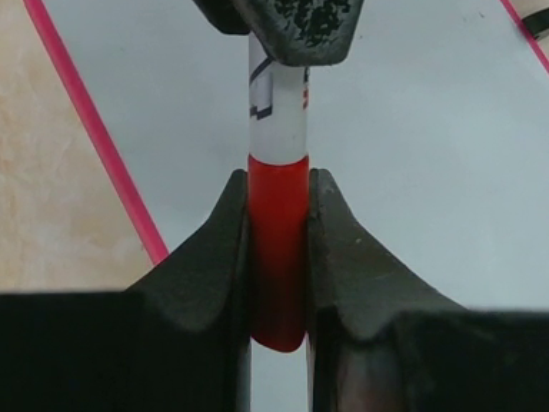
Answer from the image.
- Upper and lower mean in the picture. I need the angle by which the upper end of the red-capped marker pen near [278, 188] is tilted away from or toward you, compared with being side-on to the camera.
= Toward me by 28 degrees.
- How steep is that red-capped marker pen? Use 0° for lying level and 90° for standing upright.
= 21 degrees.
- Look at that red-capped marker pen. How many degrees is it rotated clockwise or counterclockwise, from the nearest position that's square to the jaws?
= Counterclockwise by 1 degree.
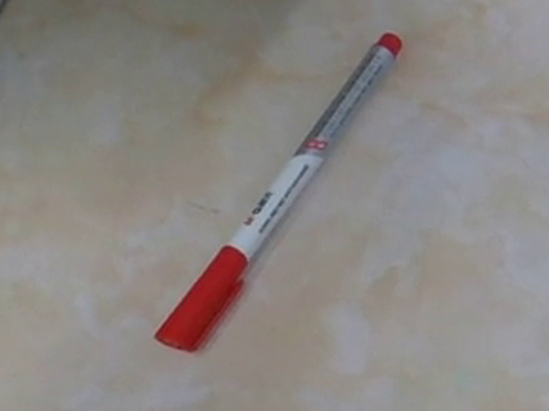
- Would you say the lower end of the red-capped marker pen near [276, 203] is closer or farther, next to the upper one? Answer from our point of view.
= Closer.
